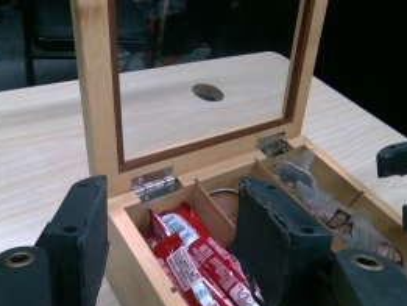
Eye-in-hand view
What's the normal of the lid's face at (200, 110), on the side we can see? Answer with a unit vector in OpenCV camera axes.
x=0.67, y=0.25, z=-0.70
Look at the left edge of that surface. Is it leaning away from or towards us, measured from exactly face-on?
towards
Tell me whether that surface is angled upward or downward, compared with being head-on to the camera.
down
